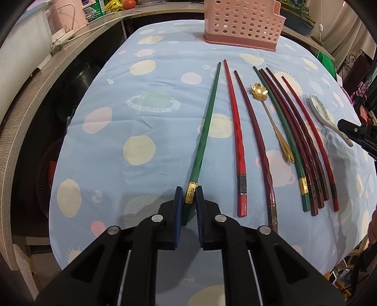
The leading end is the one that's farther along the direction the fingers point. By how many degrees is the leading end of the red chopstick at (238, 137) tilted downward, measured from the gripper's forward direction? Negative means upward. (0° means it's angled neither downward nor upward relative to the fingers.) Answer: -51
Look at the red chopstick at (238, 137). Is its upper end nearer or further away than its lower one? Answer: Further away.
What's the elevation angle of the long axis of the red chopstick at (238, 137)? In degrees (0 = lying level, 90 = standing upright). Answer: 0 degrees.
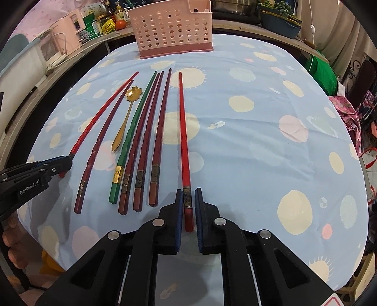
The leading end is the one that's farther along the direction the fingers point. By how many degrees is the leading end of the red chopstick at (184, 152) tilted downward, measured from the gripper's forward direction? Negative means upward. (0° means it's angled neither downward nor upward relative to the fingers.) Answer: -46
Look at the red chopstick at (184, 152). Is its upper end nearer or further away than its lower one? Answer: Further away.
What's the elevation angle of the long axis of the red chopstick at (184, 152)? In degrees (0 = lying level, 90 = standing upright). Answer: 0 degrees.
